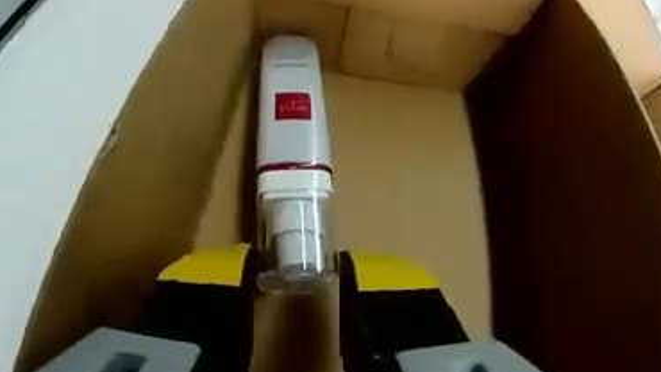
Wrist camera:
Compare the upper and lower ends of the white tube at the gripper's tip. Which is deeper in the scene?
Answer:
The upper end
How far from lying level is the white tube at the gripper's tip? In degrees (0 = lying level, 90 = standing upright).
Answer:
0 degrees
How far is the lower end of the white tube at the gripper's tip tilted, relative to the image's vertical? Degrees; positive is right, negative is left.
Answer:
3
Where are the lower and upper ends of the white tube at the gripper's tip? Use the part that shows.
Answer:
x=302, y=290 and x=289, y=36
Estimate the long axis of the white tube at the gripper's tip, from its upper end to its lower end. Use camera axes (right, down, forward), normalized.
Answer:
[0.10, 0.88, -0.46]
